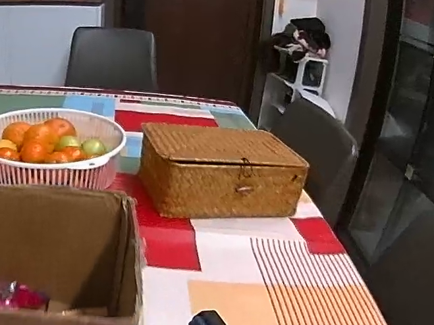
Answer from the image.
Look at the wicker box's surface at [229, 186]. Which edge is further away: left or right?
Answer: Right.
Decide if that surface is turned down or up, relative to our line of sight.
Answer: Down.
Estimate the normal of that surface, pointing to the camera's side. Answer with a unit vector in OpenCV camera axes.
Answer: [0.37, 0.40, -0.84]
